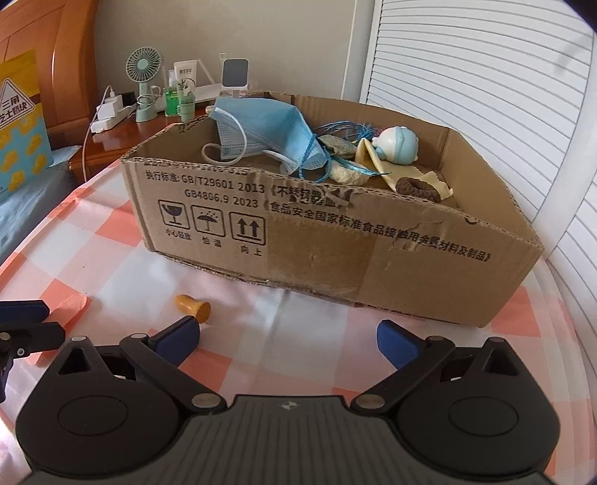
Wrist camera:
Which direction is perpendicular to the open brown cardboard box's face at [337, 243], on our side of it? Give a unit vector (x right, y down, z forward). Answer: (-0.24, 0.62, -0.75)
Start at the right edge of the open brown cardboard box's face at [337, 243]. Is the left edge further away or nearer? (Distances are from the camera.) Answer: further away
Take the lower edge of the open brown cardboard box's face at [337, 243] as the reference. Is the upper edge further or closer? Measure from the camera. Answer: closer
